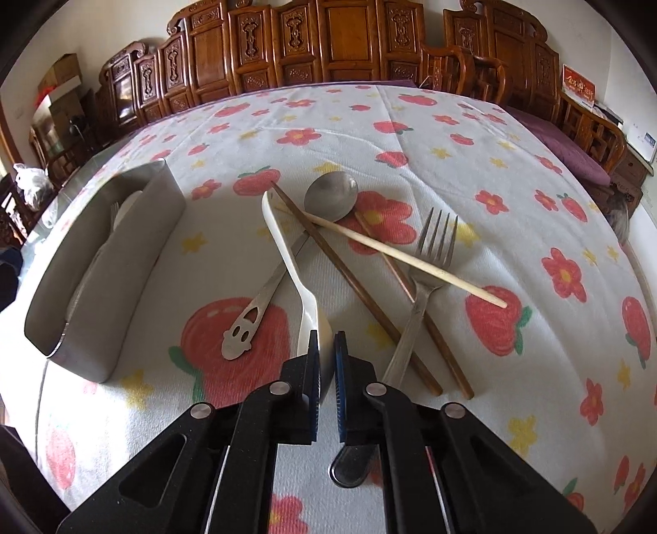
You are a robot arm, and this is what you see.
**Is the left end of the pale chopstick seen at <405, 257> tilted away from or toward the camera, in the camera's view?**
Away

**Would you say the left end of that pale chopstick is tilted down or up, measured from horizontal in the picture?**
Up

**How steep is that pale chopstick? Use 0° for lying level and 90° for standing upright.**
1 deg

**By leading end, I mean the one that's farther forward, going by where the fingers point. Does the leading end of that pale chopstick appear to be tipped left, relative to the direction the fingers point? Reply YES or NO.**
YES

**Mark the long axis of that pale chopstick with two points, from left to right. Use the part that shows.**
<300, 214> and <506, 307>

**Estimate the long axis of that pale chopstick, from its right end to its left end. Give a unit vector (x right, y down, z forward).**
x=-0.82, y=-0.40, z=0.41

